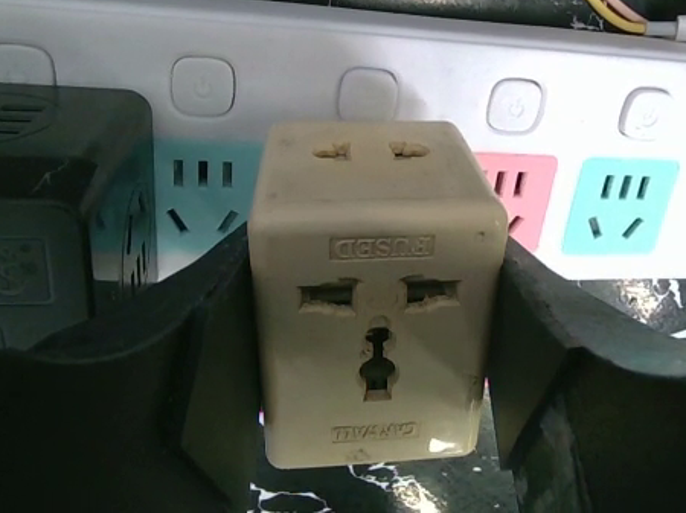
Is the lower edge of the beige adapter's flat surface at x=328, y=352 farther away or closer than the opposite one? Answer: Farther away
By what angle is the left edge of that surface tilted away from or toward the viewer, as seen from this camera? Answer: 3° toward the viewer
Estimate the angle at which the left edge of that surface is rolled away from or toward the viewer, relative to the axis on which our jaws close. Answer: 7° toward the viewer
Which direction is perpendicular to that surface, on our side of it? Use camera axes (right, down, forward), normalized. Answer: x=0.05, y=0.53, z=-0.84
